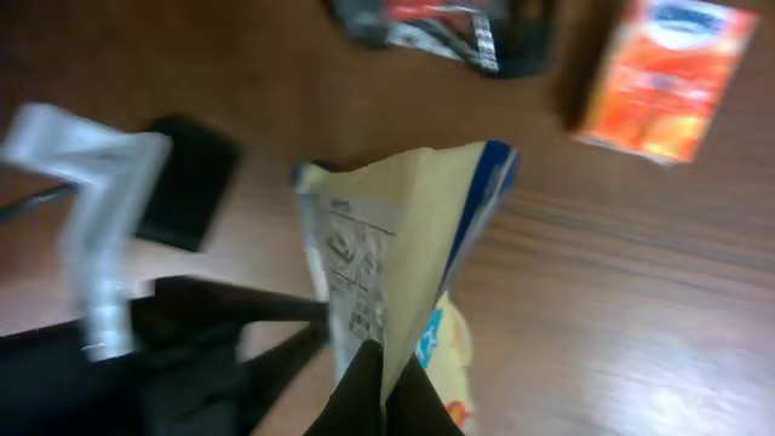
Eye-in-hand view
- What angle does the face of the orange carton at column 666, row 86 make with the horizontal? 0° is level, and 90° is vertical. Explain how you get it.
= Normal (right, down, forward): [-0.34, 0.31, -0.89]
Up: [-0.18, 0.18, -0.97]
Result: 13 deg
